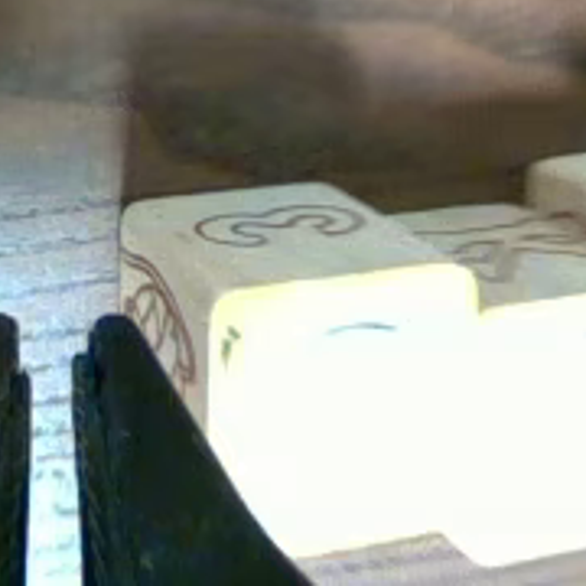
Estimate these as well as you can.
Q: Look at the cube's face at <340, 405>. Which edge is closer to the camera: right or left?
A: left
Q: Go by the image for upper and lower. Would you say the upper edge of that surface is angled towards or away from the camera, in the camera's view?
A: towards
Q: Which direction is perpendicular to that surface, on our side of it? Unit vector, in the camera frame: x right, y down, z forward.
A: (0.43, 0.38, -0.82)
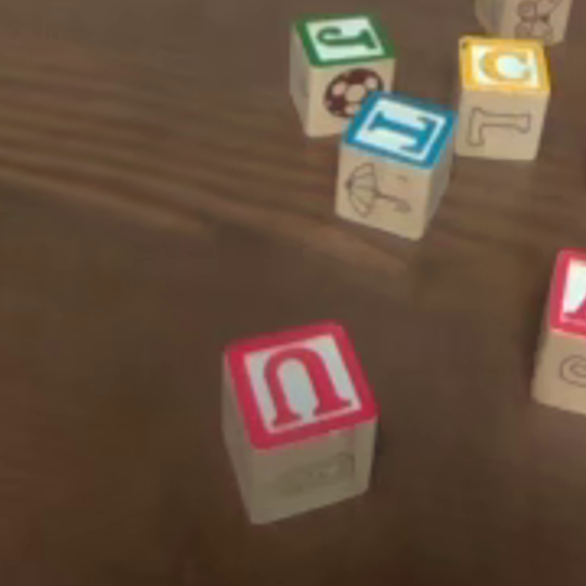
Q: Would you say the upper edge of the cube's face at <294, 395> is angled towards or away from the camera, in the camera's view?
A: away
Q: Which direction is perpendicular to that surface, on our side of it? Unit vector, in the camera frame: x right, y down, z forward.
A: (0.03, -0.65, -0.76)
